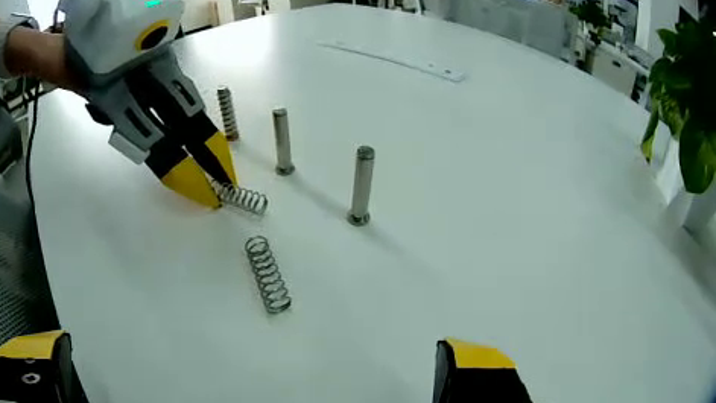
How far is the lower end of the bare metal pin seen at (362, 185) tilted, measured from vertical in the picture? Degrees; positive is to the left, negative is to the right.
6
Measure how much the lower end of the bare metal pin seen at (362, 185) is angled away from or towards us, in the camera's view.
38 degrees away from us
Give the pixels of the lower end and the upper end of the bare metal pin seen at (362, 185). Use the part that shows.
(357, 224) and (365, 146)
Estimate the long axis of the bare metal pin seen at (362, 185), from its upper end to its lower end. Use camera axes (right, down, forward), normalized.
x=-0.09, y=0.76, z=0.65
